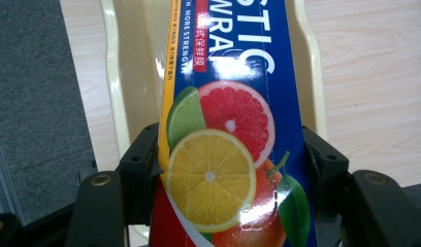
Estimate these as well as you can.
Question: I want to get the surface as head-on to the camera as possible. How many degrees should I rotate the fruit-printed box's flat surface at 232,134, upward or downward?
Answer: turn it downward by 14 degrees

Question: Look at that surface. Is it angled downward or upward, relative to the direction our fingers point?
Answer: upward

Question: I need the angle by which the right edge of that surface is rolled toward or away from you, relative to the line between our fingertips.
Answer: away from me by 1 degree

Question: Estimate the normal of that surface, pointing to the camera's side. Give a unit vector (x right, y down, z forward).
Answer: x=0.05, y=-0.29, z=-0.96

